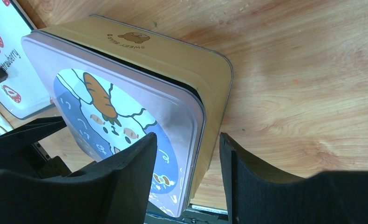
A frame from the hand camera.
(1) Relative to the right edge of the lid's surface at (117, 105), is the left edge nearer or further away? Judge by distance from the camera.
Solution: further away
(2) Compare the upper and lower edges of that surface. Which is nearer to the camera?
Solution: the upper edge
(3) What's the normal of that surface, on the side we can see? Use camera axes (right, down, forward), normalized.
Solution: (-0.51, 0.59, -0.63)
